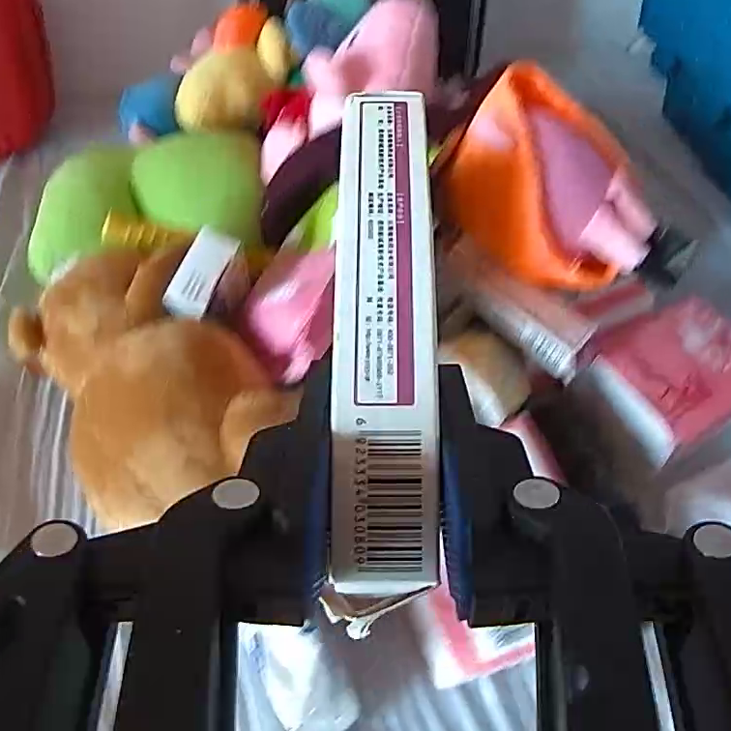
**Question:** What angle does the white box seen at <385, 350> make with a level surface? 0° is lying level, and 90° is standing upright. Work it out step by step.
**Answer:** Ends: lower <391, 605>; upper <378, 93>
Axis, upper to lower (right, down, forward): x=0.01, y=0.97, z=-0.26
Up: x=0.02, y=-0.61, z=-0.79
Result: 23 degrees

